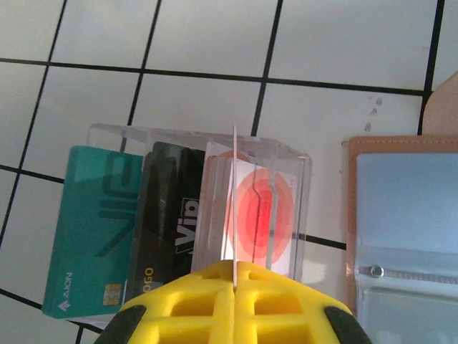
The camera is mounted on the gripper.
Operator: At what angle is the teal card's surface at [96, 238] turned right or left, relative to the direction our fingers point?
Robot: Right by 31°.
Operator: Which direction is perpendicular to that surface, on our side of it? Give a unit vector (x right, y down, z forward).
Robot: x=0.47, y=-0.05, z=-0.88
